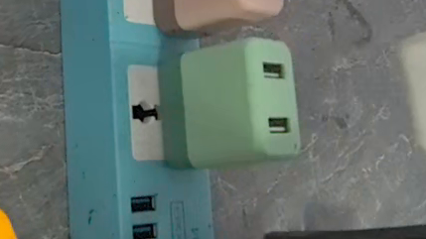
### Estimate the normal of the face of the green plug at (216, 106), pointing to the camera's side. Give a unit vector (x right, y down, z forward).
x=-0.62, y=0.00, z=-0.79

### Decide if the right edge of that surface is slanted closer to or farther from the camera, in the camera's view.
closer to the camera

